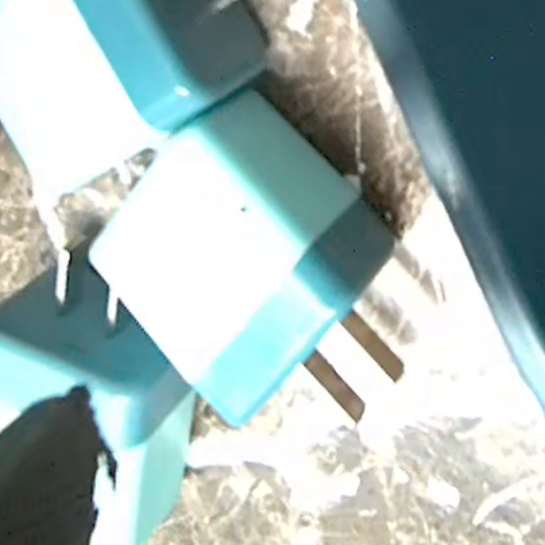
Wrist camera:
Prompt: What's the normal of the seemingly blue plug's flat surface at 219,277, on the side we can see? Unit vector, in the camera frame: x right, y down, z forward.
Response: (-0.48, 0.43, -0.76)

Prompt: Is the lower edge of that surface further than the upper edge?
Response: yes

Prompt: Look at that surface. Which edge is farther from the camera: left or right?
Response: left

